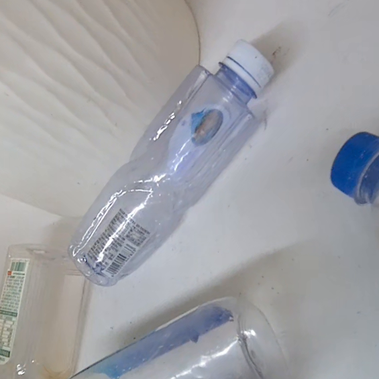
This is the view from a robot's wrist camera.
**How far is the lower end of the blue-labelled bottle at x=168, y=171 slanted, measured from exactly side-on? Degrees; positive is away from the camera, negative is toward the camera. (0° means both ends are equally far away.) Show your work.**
Ends: lower x=86, y=276; upper x=260, y=53
Axis, upper to lower (right, down, forward): (-0.65, 0.76, 0.03)
Result: 2

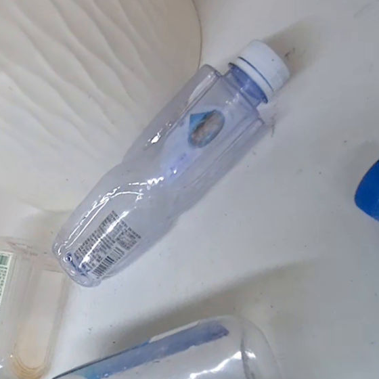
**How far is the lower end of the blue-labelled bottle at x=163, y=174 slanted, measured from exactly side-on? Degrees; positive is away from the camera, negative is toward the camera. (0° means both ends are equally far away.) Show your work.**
Ends: lower x=67, y=273; upper x=277, y=55
Axis, upper to lower (right, down, forward): (-0.72, 0.69, -0.02)
Result: 0

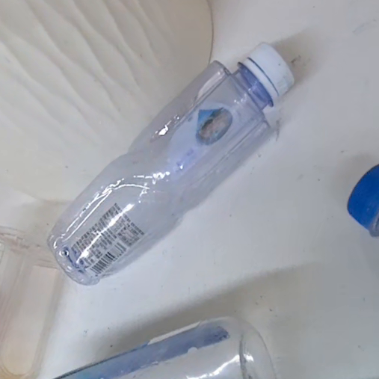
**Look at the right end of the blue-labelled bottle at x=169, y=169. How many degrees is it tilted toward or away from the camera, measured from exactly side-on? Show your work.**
Ends: right x=282, y=59; left x=64, y=271
Axis, left to right (right, down, forward): (0.75, -0.67, 0.01)
Result: 0 degrees

